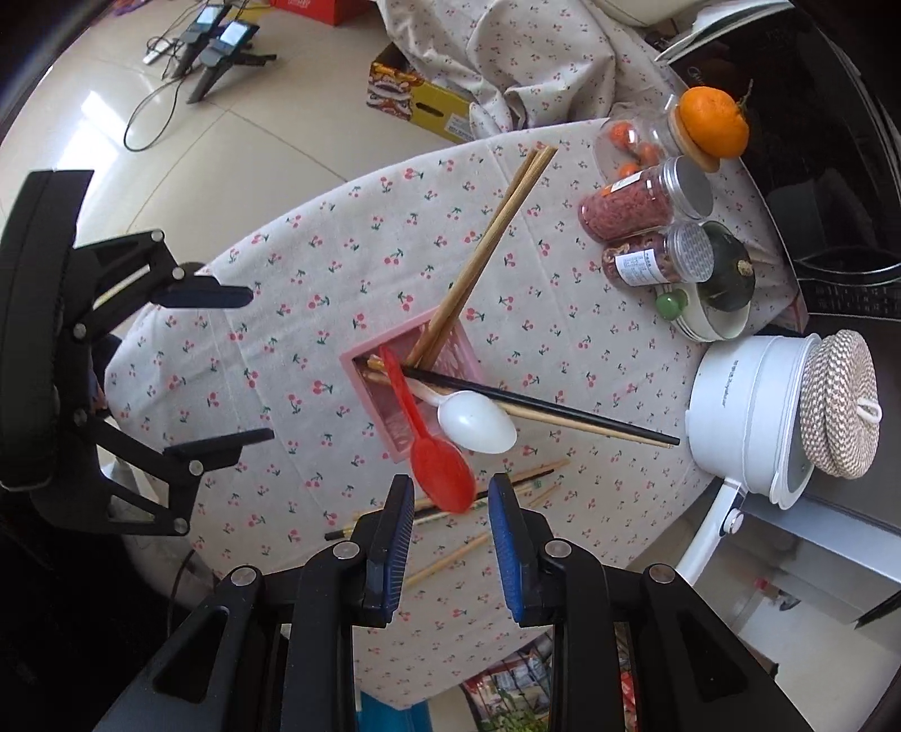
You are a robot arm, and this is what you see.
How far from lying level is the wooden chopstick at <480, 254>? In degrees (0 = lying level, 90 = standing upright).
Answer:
57 degrees
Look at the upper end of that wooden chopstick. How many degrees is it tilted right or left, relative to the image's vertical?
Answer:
right by 31 degrees
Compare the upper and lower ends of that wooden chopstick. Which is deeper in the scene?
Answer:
the lower end
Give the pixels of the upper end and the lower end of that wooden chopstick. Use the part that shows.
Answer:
<550, 144> and <414, 368>
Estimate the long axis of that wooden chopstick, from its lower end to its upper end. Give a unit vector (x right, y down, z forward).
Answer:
x=0.36, y=-0.49, z=-0.80
